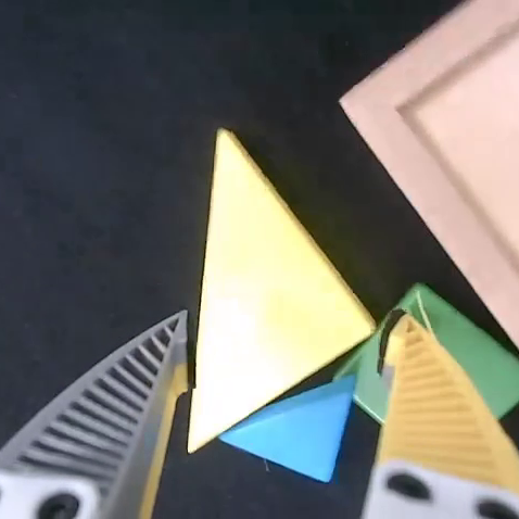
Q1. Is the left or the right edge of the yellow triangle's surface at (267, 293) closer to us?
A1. right

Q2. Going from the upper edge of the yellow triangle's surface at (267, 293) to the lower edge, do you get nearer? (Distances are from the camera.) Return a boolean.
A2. false

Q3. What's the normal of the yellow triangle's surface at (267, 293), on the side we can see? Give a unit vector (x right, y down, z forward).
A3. (-0.21, 0.10, -0.97)

